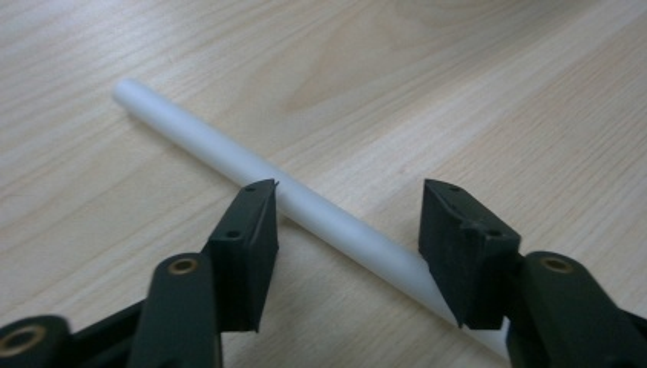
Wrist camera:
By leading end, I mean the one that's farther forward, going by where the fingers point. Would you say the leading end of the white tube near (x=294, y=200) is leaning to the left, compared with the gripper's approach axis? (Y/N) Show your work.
Ends: left (x=116, y=85); right (x=463, y=308)
Axis, right to left (right, down, forward): (-0.83, -0.52, 0.21)
Fingers: (0.00, -0.30, 0.95)
Result: Y
